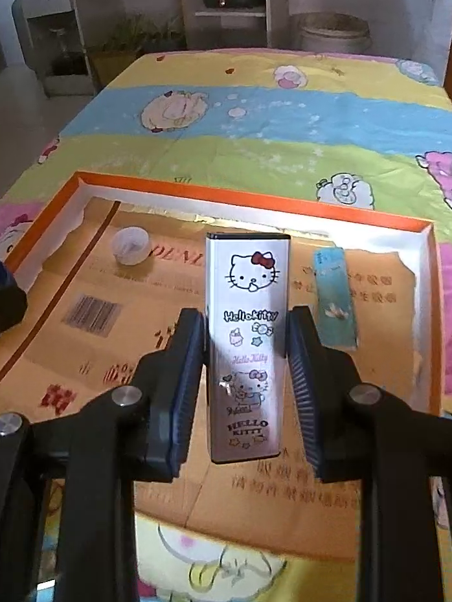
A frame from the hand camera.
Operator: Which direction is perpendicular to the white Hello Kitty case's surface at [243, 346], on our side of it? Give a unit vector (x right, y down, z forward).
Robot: [0.04, 0.05, -1.00]
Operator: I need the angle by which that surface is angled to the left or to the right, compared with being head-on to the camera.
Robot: 5 deg to the right.
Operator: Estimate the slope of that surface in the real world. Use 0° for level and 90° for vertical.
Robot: 39 deg.
